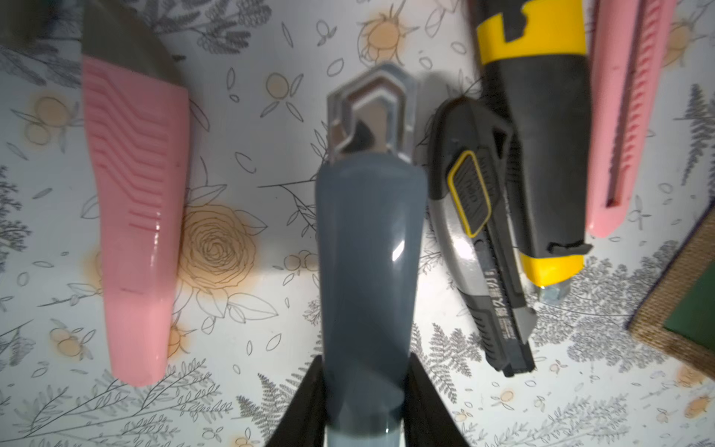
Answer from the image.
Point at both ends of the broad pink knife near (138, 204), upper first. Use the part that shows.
(135, 7) and (141, 388)
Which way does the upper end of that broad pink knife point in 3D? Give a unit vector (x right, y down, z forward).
(0.22, -0.93, -0.28)
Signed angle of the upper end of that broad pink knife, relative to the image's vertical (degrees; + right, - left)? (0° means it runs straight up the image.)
-1
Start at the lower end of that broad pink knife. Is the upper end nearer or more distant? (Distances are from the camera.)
Nearer
